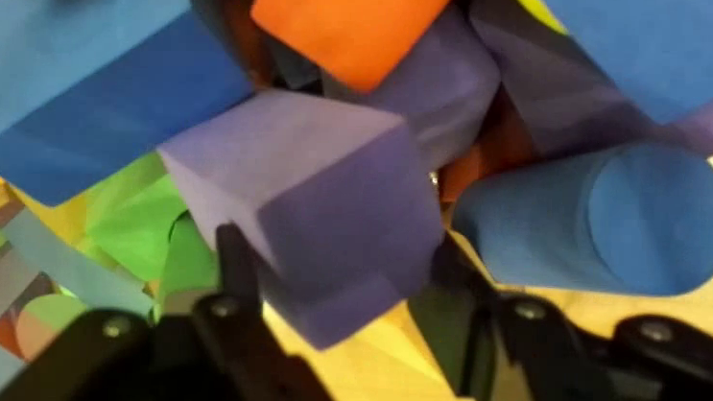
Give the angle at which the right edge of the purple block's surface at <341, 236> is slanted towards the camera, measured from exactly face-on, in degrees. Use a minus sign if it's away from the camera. -28
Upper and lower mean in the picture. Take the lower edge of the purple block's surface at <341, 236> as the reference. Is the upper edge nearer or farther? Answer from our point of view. Nearer
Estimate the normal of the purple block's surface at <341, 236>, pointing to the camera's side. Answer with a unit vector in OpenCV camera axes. [0.47, 0.28, -0.84]
